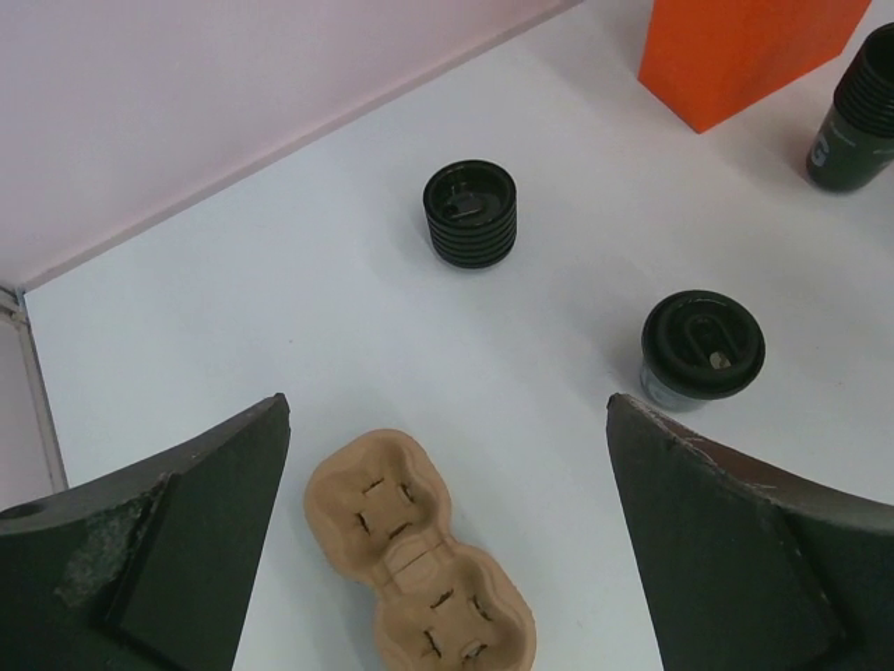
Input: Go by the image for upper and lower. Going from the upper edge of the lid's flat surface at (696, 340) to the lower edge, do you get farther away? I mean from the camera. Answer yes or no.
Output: no
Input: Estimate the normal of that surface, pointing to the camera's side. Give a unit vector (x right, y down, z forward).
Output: (-0.15, -0.41, -0.90)
